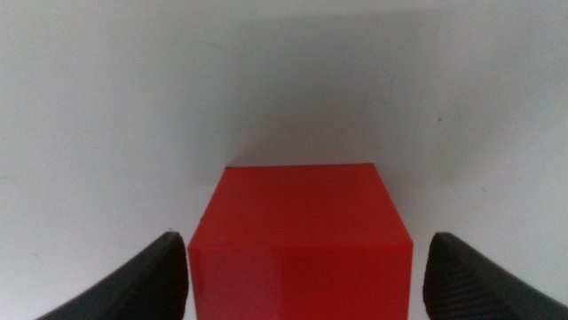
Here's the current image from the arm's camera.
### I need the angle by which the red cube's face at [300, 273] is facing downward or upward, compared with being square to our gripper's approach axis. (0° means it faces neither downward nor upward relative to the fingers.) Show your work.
Normal (right, down, forward): (0.02, 0.31, -0.95)
Fingers: (0.00, -0.35, 0.94)
Result: Upward by 3 degrees.

